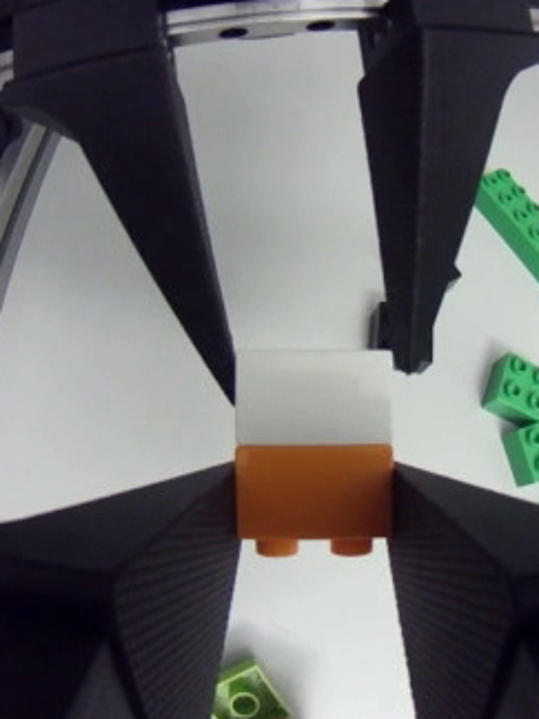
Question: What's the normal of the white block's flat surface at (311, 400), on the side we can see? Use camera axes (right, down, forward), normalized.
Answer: (-0.06, -0.12, -0.99)

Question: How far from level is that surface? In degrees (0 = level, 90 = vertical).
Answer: 16°

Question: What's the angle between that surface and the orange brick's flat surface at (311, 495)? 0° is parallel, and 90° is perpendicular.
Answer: 1°

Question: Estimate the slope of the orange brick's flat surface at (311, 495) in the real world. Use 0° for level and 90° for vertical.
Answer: 17°

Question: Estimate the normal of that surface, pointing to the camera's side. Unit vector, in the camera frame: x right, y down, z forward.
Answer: (-0.06, -0.10, -0.99)

